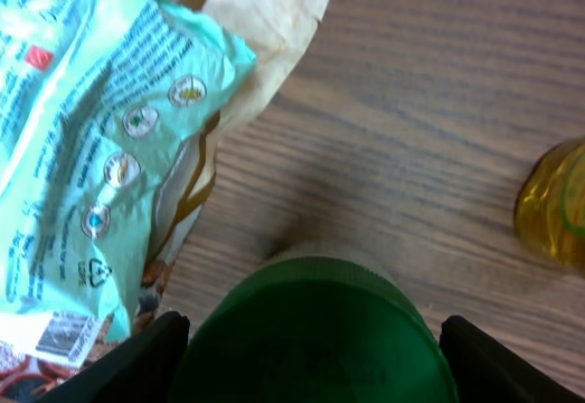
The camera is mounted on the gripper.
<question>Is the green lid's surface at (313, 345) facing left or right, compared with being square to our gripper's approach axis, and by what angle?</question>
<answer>1 degree right</answer>
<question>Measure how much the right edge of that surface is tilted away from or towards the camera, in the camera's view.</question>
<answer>1 degree towards</answer>
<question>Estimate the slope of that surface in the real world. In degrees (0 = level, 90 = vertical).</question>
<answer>2 degrees</answer>
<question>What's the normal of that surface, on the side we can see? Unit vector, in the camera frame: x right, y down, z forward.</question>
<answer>(-0.08, -0.03, -1.00)</answer>
